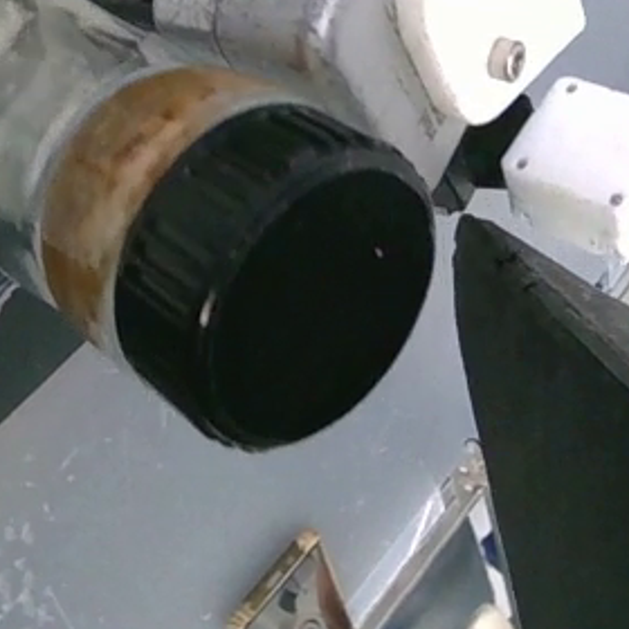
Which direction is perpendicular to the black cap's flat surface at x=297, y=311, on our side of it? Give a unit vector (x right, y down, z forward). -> x=0.63, y=0.42, z=-0.65
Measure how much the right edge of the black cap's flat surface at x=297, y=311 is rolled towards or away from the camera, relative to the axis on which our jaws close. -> 36° away from the camera
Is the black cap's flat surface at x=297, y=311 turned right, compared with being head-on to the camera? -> Yes
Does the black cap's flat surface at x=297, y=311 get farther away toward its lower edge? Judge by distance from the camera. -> Yes
